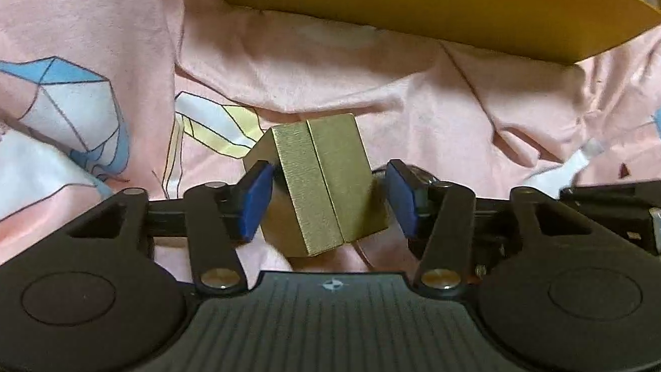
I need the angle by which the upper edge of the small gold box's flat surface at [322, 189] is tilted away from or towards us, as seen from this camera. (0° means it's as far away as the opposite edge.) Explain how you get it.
Normal (right, down, forward): (0.36, -0.07, -0.93)
Result: 3° away
